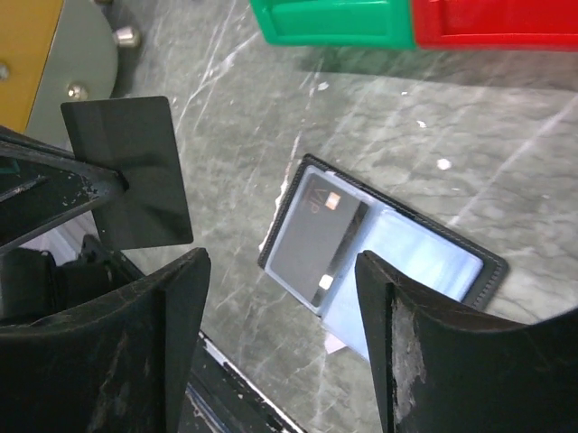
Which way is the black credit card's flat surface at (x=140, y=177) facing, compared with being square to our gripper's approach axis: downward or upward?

upward

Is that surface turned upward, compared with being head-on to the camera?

no

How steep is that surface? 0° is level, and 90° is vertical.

47°

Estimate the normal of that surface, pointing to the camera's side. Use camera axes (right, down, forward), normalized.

[0.03, 0.39, -0.92]

